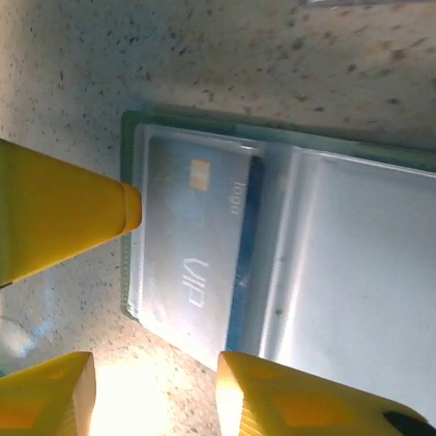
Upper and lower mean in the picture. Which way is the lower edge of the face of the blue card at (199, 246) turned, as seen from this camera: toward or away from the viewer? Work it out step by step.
Normal (right, down, forward): x=-0.61, y=0.21, z=-0.76
Result: Away from the viewer
